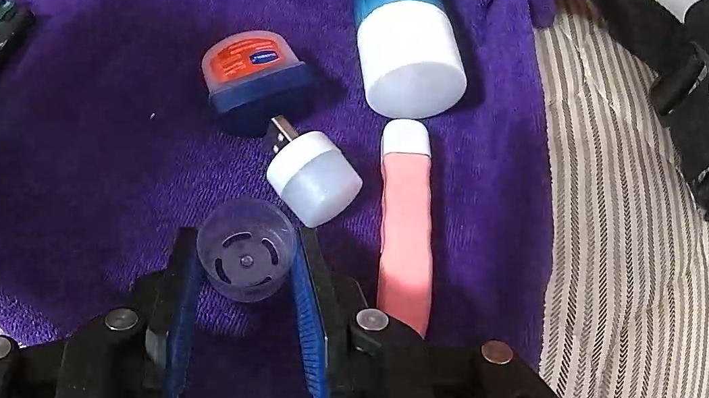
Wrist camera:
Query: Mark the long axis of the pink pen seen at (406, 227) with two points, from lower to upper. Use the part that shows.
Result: (401, 335) and (404, 119)
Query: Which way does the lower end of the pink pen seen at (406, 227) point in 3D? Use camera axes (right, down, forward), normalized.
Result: (-0.04, 0.93, -0.36)
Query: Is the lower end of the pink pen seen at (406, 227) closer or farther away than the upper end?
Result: closer
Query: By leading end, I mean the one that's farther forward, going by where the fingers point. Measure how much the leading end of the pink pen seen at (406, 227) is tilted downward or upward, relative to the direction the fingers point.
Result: 46° up
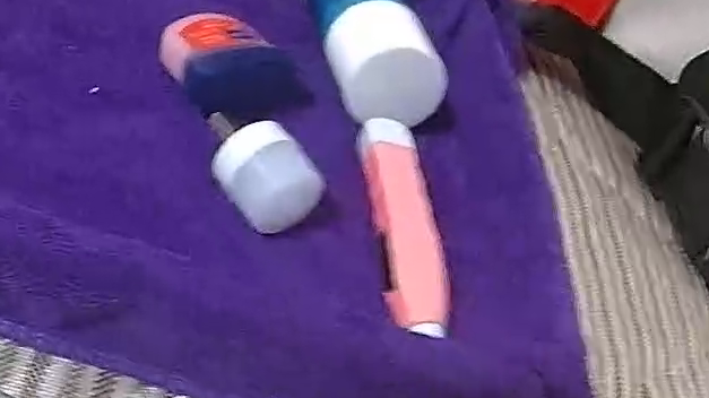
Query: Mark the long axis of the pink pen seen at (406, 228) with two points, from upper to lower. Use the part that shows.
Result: (378, 119) and (427, 339)
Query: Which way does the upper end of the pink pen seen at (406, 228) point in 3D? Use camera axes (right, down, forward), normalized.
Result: (-0.14, -0.73, 0.67)
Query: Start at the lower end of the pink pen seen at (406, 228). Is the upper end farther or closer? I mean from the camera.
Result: farther
